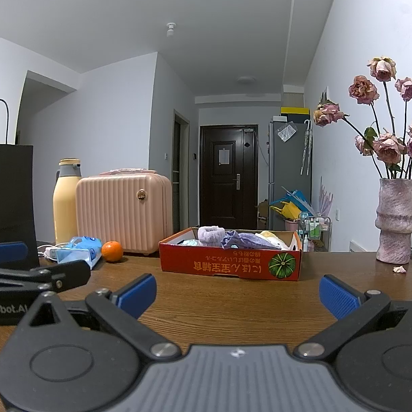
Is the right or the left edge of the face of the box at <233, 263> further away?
the left edge
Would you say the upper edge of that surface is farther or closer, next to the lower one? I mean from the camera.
closer
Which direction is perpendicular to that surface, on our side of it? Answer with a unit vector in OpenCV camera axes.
x=-0.29, y=0.14, z=-0.95
